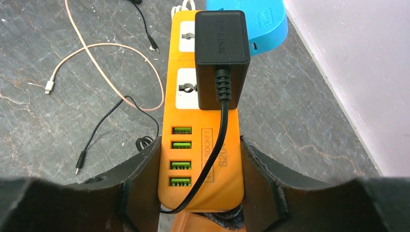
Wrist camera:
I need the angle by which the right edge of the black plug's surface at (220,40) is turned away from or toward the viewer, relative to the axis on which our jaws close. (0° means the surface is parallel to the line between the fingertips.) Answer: 3 degrees toward the viewer
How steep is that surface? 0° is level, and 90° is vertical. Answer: 23 degrees
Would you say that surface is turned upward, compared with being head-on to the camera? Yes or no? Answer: yes
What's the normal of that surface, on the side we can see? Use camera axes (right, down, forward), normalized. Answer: [-0.04, -0.37, -0.93]
